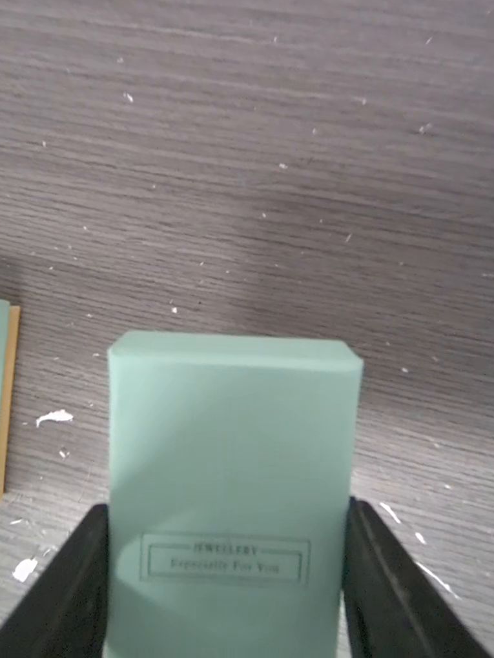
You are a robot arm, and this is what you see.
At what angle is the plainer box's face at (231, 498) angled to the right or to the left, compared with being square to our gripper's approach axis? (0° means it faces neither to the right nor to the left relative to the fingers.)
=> Left by 1 degree
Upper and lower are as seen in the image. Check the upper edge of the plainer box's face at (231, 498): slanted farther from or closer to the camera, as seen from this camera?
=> Closer
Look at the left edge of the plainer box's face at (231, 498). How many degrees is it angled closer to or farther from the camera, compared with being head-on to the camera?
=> Farther by 3 degrees
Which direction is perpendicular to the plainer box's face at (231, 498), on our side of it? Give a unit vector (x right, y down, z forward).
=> (-0.01, 0.20, -0.98)
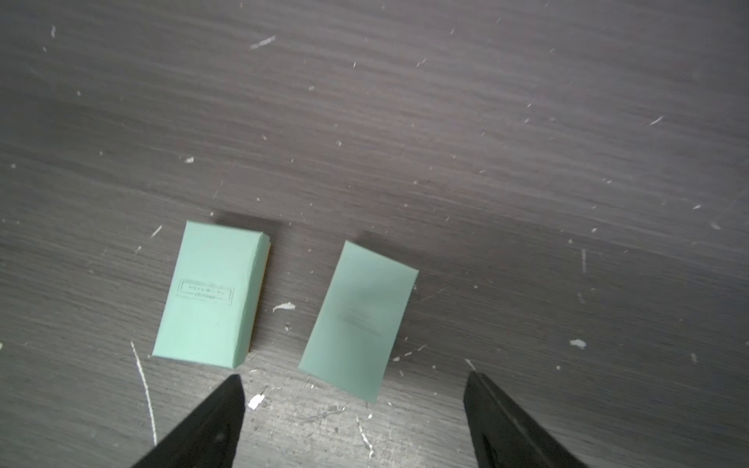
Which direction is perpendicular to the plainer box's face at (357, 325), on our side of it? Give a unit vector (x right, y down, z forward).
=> (0.03, -0.21, -0.98)
